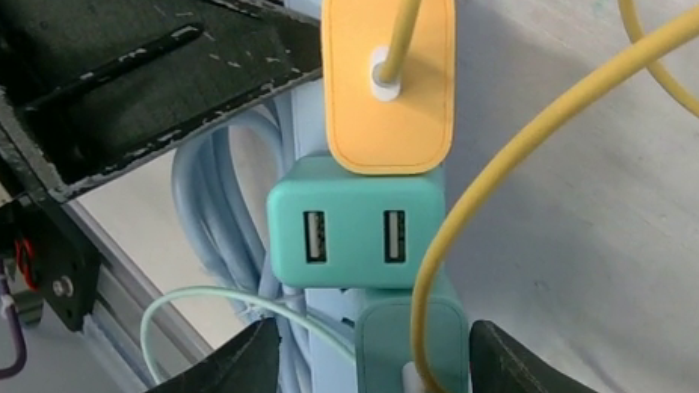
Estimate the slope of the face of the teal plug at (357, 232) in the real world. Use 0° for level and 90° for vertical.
31 degrees

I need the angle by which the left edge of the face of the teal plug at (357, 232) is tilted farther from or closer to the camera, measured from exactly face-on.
7 degrees farther from the camera

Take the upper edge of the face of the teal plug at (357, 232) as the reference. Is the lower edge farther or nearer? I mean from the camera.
farther

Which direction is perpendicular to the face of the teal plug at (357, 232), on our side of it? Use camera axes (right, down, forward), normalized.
x=-0.14, y=0.19, z=-0.97

